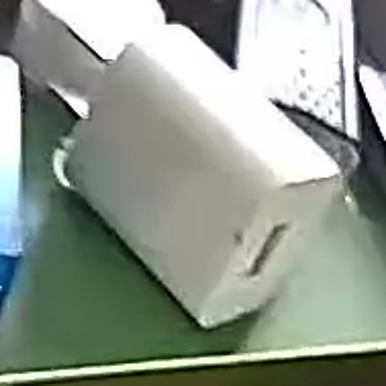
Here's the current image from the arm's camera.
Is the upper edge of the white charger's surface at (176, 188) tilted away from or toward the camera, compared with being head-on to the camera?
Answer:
toward the camera
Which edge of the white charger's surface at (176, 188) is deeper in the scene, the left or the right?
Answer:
the left edge
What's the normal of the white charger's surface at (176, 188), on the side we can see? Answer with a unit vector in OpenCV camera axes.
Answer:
(-0.64, 0.16, -0.75)
